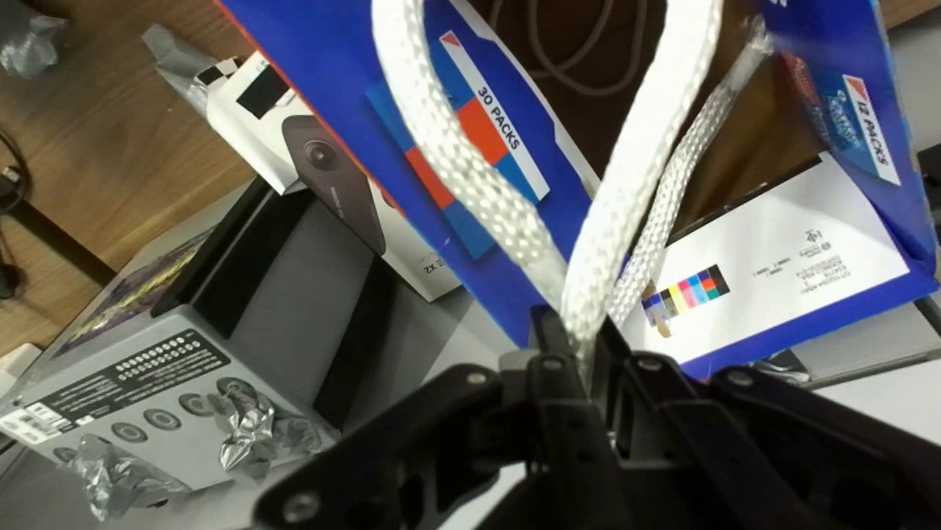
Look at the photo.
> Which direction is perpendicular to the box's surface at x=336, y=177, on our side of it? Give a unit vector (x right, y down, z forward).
[-0.12, 0.64, -0.76]
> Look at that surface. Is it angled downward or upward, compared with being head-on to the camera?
down
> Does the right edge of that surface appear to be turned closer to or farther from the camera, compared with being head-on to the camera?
closer
